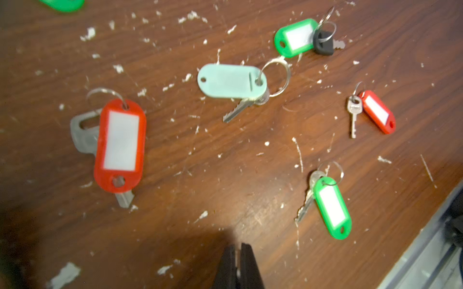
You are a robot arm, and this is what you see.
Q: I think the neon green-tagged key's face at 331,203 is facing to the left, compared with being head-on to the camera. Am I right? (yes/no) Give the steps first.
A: Normal (right, down, forward): [0.29, -0.18, -0.94]
Result: no
